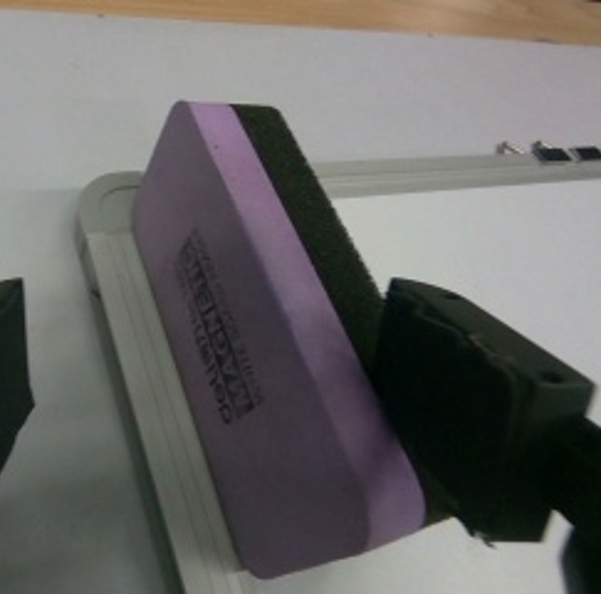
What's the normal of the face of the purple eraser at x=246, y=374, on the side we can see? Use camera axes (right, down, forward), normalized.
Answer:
[-0.76, 0.09, -0.64]
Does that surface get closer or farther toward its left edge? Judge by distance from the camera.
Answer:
farther
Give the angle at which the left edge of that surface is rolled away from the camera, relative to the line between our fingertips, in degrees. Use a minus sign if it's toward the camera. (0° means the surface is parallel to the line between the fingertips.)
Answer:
65
